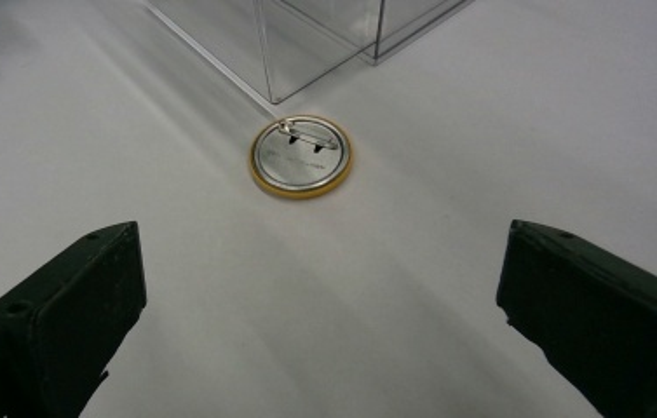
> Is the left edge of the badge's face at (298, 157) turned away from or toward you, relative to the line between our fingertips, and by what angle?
5 degrees away.
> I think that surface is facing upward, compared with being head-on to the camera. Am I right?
Yes.
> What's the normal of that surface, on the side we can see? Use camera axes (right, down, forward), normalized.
(0.01, -0.53, -0.85)
